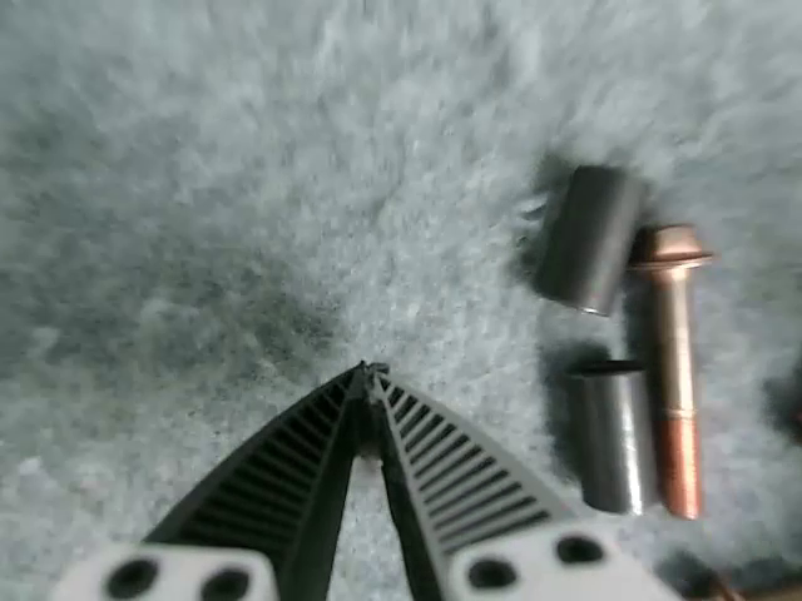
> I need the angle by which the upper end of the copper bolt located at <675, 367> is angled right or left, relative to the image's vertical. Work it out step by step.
Ends: upper <668, 225>; lower <682, 517>
Result: Left by 3°
